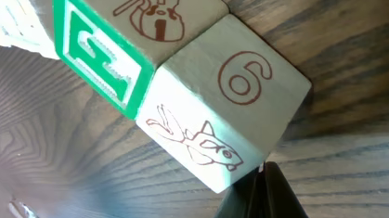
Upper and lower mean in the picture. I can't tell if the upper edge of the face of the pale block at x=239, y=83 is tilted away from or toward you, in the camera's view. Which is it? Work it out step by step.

Normal (right, down, forward): x=0.27, y=-0.35, z=-0.90
Result: Away.

